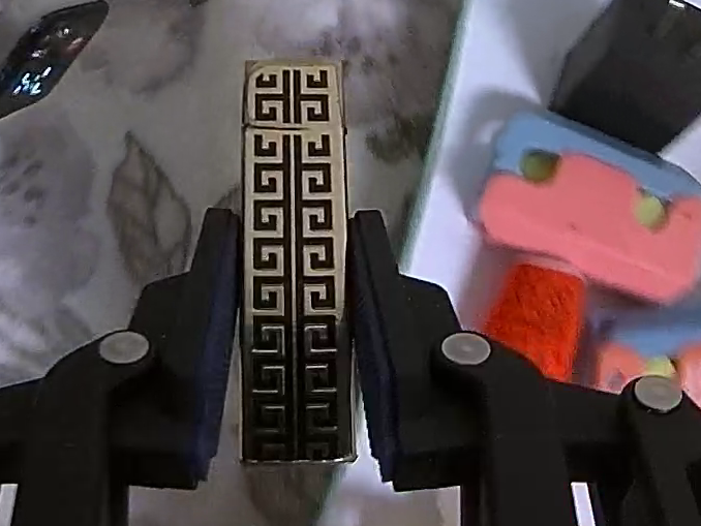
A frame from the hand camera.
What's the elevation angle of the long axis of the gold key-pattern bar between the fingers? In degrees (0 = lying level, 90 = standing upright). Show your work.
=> Ends: lower 293,462; upper 294,61
Axis, upper to lower (right, down, forward): (0.03, 0.98, -0.18)
Up: (0.00, -0.12, -0.99)
Result: 4°
